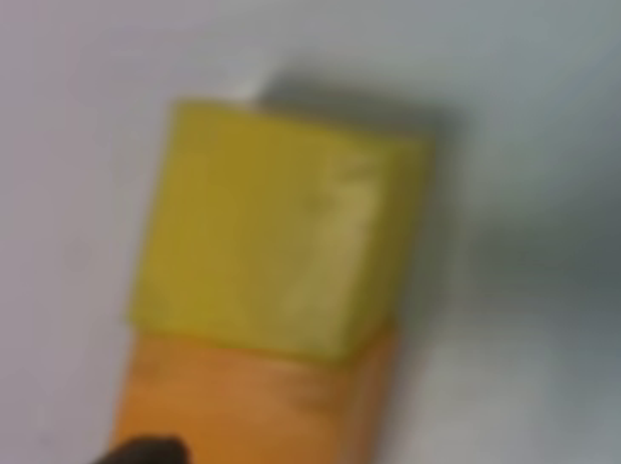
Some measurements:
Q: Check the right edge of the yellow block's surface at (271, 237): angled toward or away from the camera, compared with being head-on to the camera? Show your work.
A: Normal (right, down, forward): [-0.23, 0.00, -0.97]
Result: toward the camera
